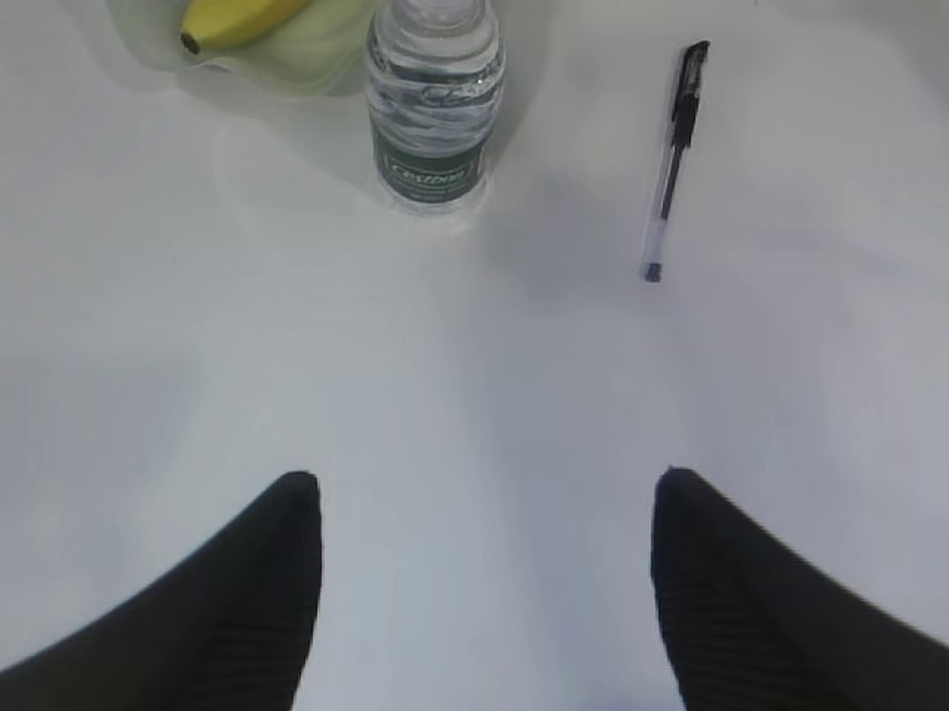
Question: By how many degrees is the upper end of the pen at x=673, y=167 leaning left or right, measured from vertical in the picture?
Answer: 12° right.

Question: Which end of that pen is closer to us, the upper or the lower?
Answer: Lower.

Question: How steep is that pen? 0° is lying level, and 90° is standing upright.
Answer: 3°.

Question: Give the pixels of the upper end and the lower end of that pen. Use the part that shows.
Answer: x=700, y=41 and x=647, y=281

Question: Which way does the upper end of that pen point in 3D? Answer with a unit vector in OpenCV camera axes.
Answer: (0.24, -0.96, 0.14)

